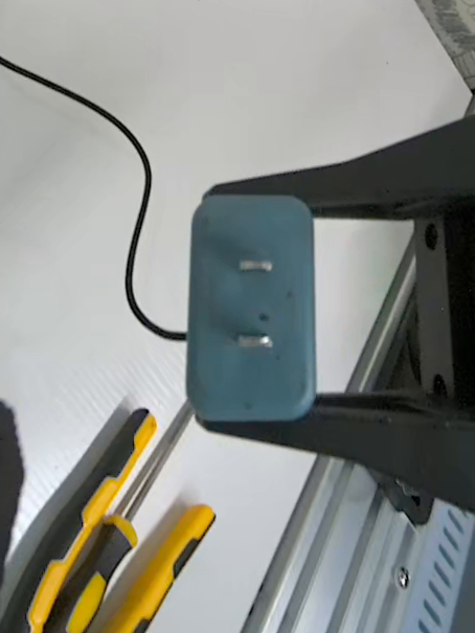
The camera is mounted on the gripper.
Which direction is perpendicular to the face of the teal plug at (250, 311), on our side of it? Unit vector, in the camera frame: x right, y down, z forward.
(-0.01, 0.18, -0.98)
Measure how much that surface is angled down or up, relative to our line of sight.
10° down
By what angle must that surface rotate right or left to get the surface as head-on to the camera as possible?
turn it 1° left
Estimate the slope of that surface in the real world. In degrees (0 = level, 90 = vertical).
45°
